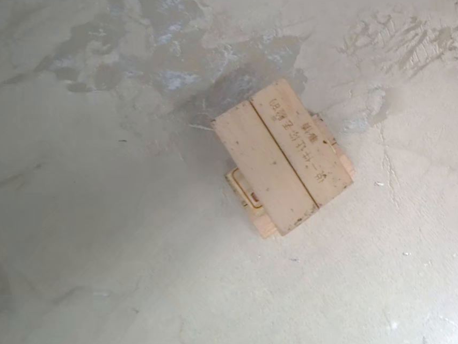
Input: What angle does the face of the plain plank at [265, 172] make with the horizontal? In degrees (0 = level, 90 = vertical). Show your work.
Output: Normal (right, down, forward): (-0.27, -0.13, -0.95)
Up: (-0.27, -0.13, -0.96)
Result: 0 degrees.
